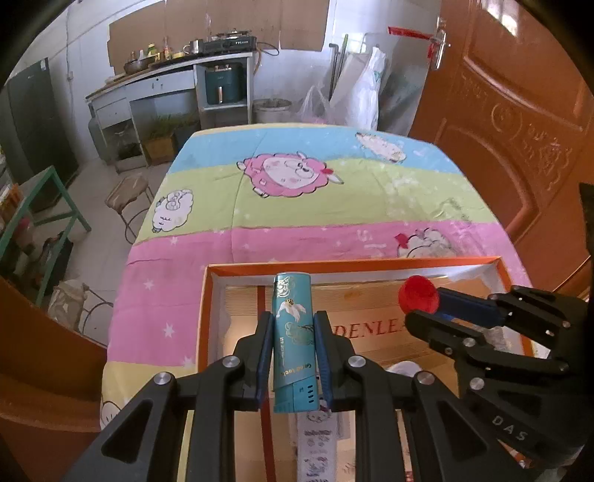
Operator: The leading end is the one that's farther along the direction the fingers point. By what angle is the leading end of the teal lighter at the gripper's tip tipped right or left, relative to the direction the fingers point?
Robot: 3 degrees left.
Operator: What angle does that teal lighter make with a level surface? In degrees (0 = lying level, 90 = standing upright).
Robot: 3 degrees.
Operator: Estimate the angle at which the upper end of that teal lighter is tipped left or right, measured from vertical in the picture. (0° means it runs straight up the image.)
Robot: 3 degrees left.
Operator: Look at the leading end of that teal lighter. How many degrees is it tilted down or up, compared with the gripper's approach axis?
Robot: 36 degrees up.
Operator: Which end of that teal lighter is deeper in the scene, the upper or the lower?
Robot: Upper.
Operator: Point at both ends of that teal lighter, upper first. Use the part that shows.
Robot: column 289, row 272 and column 296, row 412
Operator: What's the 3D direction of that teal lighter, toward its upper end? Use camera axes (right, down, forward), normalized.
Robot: (-0.05, -0.73, 0.68)
